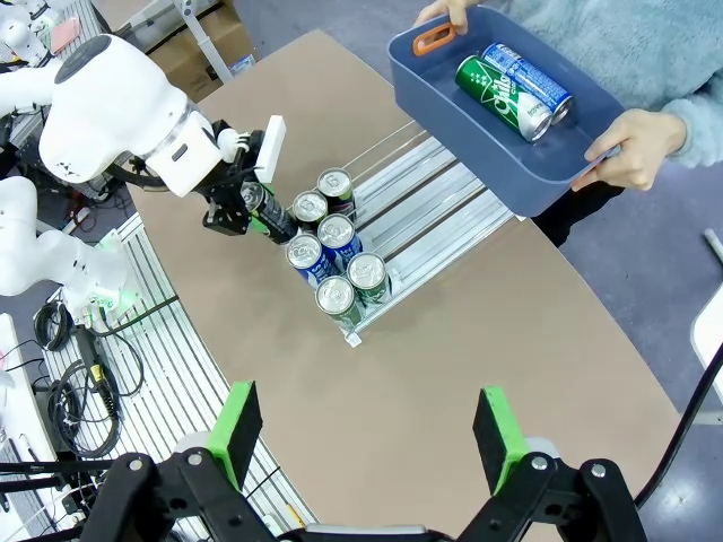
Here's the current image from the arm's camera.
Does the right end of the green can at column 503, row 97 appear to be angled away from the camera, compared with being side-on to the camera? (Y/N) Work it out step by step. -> Ends: right column 545, row 132; left column 460, row 64
Axis, left to right (right, down, forward): x=0.61, y=0.73, z=-0.31
Result: N
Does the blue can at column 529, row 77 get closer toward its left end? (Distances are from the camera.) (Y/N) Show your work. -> Ends: left column 487, row 47; right column 569, row 109
Axis, right to left (right, down, forward): x=-0.60, y=-0.73, z=0.33
Result: N
